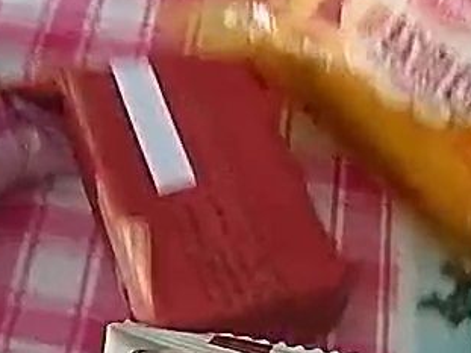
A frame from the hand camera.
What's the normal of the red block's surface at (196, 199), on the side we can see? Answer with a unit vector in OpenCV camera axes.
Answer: [0.16, -0.52, -0.84]
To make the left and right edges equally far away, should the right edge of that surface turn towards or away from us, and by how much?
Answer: Turn it 8° towards us.
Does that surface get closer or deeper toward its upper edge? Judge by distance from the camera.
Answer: Deeper.
